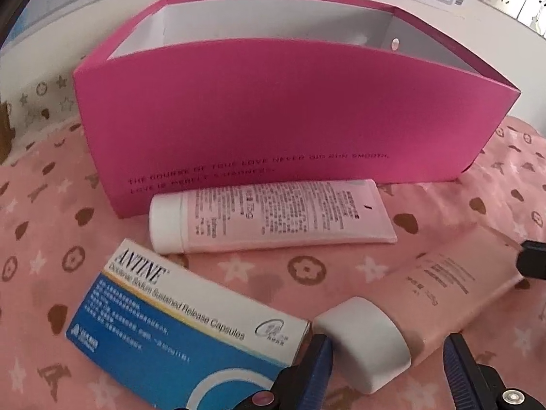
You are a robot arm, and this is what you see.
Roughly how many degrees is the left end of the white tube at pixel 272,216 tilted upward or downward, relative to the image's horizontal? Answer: 3° down
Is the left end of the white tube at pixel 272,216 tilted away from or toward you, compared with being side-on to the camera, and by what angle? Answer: 17° toward
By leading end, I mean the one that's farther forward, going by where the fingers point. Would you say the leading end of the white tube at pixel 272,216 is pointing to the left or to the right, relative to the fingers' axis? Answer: right
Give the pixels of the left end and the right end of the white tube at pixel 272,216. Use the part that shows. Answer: 149,226 and 397,212
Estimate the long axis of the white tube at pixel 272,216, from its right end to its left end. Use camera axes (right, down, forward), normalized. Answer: (-0.97, 0.02, -0.25)
